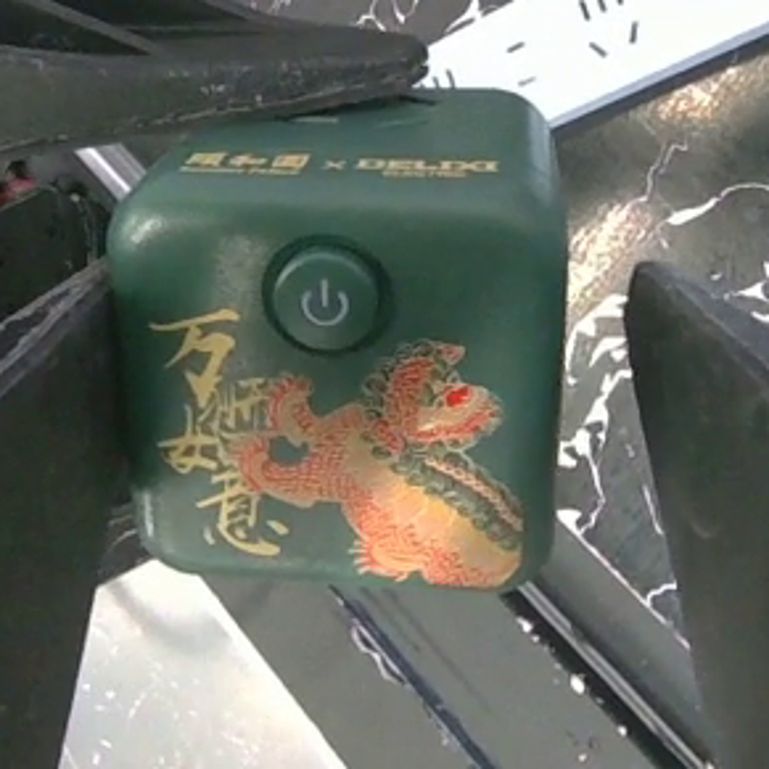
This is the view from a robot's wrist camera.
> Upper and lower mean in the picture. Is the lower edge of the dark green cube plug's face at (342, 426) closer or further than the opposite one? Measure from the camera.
further
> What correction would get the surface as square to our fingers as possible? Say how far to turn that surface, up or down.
turn it 34 degrees down
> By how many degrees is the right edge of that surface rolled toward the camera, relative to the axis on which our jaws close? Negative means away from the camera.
7
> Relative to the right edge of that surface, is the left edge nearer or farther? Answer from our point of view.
farther
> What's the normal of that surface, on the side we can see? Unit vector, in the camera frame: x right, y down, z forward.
(-0.14, 0.48, -0.87)
